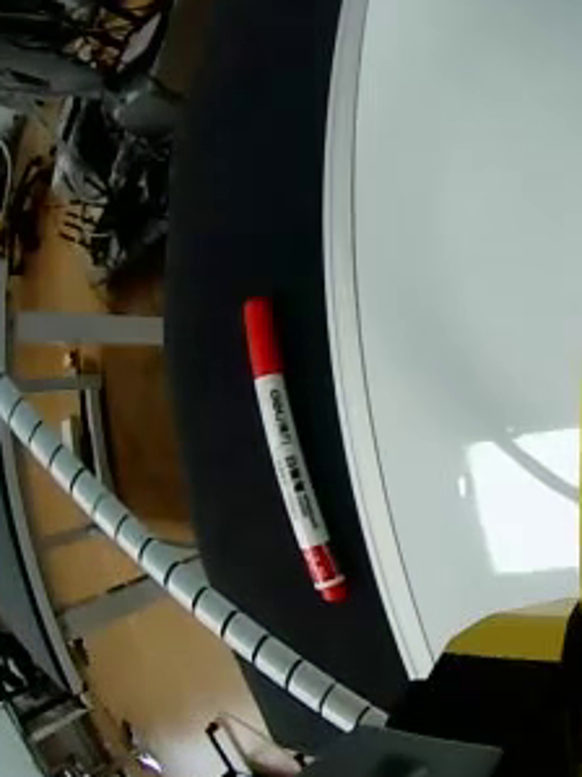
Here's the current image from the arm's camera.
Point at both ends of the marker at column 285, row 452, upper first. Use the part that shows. column 257, row 297 and column 336, row 601
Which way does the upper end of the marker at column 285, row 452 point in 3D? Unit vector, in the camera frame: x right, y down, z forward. x=-0.22, y=-0.96, z=0.18
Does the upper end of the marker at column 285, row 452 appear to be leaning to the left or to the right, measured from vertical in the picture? To the left.
